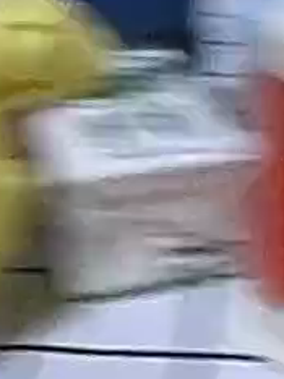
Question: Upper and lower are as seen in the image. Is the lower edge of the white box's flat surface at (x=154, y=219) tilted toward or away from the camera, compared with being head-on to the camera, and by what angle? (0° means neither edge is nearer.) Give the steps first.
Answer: Normal (right, down, forward): [0.23, 0.39, -0.89]
Result: Away by 26 degrees

